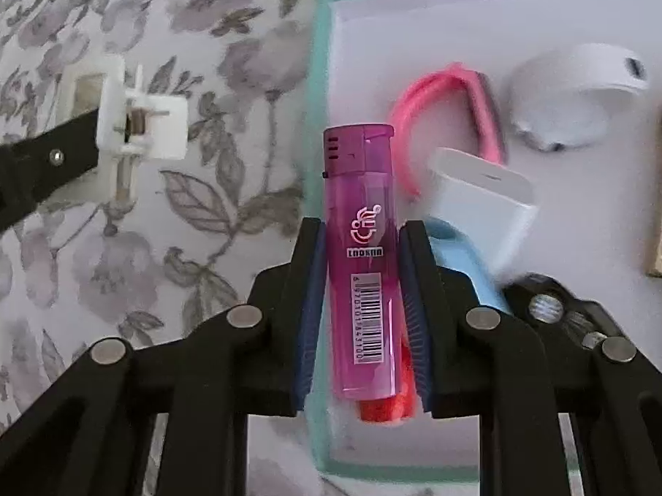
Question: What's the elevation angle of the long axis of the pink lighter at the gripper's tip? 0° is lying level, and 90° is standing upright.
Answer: 6°

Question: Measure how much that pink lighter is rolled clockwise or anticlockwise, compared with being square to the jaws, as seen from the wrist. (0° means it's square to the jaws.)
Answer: 4° anticlockwise

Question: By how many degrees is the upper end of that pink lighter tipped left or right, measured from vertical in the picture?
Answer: 3° left

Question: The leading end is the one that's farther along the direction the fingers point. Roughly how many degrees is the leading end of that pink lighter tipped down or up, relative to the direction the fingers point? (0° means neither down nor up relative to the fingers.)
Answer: 57° up

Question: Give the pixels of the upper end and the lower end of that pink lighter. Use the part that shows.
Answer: column 356, row 124 and column 370, row 399

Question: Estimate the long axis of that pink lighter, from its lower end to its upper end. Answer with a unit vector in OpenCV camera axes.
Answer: (-0.04, -1.00, 0.02)

